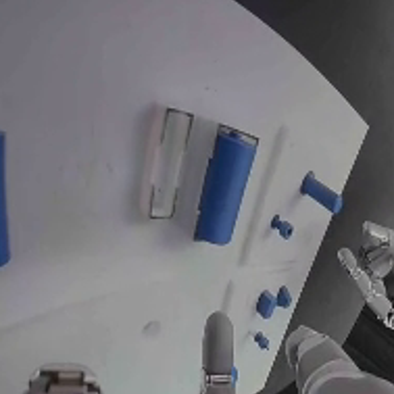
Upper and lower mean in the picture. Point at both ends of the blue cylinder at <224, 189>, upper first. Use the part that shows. <239, 133> and <211, 245>
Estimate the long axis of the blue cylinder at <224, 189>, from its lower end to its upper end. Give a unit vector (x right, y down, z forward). x=0.23, y=-0.93, z=-0.28
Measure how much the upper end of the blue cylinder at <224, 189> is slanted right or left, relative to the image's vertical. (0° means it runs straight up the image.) right by 14 degrees
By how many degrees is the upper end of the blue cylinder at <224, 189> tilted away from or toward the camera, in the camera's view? toward by 14 degrees
